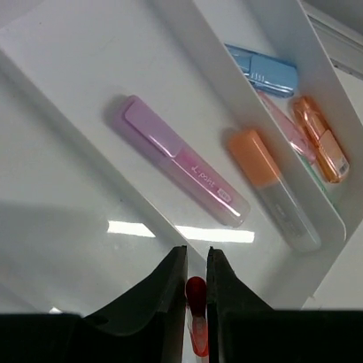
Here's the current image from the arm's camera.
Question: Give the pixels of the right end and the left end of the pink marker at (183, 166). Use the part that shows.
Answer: (243, 220) and (119, 108)

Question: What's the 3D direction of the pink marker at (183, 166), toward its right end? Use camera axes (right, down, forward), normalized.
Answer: [0.70, 0.61, 0.37]

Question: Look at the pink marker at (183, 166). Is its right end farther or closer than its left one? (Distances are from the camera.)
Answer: Farther.

